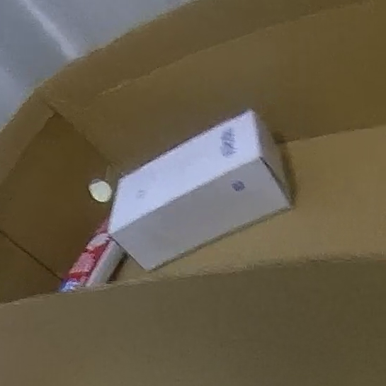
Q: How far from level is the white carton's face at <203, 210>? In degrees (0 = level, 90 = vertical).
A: 87 deg
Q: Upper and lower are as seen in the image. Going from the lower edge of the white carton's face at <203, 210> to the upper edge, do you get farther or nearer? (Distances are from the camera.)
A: nearer
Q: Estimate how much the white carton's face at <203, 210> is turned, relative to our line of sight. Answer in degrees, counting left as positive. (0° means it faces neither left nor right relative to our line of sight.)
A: 2
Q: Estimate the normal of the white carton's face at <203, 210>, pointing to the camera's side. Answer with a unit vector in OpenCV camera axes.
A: (-0.03, 0.53, -0.85)
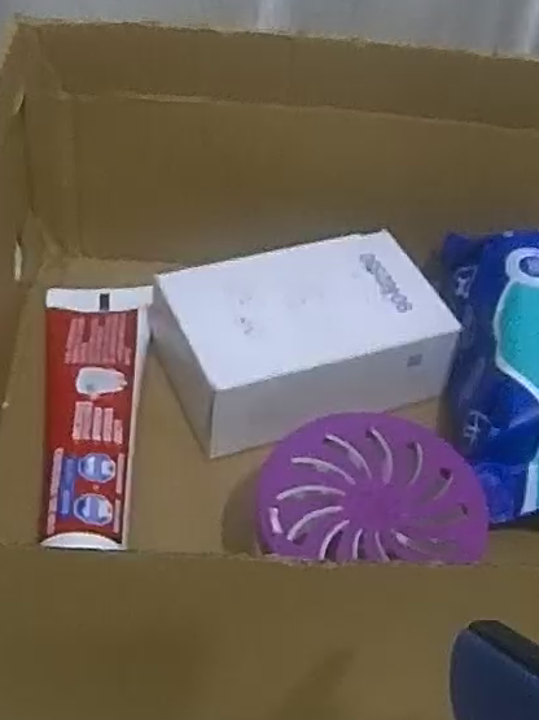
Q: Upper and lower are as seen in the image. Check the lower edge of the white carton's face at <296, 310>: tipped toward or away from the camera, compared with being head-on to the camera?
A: toward
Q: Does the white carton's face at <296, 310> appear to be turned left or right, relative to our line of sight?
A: right
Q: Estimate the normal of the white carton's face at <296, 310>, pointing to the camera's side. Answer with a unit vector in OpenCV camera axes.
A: (0.13, -0.68, -0.72)
